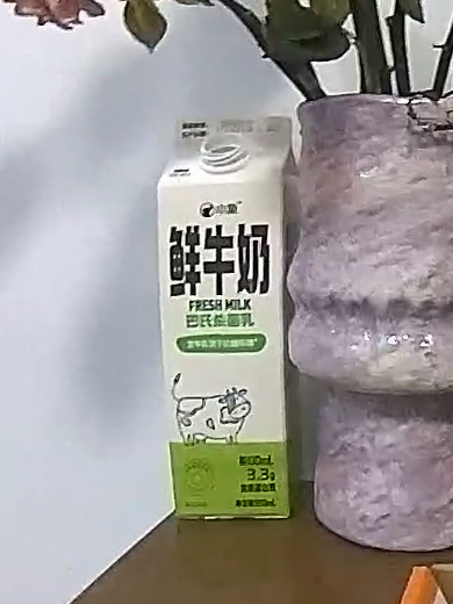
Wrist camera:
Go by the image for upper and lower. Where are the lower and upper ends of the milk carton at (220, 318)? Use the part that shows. (234, 519) and (219, 118)
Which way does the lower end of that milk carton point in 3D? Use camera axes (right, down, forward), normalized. [0.05, 0.99, 0.14]
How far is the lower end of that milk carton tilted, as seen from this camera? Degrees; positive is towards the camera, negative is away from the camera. -9
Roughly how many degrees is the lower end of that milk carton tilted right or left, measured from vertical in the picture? Right by 2 degrees
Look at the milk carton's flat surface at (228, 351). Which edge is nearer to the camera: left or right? The right edge
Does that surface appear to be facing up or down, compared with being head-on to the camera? Down
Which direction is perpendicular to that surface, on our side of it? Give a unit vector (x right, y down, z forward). [-0.21, 0.15, -0.97]
